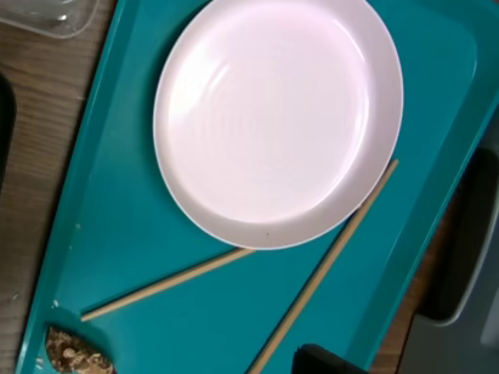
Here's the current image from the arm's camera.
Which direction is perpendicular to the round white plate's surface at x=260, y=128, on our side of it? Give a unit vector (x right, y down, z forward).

x=0.46, y=0.18, z=-0.87

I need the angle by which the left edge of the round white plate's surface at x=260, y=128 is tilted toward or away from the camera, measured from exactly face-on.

29° toward the camera

